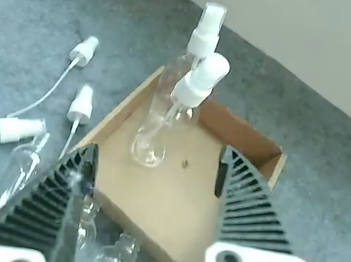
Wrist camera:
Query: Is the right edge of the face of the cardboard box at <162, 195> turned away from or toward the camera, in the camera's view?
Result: away from the camera
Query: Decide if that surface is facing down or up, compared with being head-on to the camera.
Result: up
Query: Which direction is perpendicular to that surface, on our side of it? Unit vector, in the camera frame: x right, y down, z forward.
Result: [0.34, -0.47, -0.82]
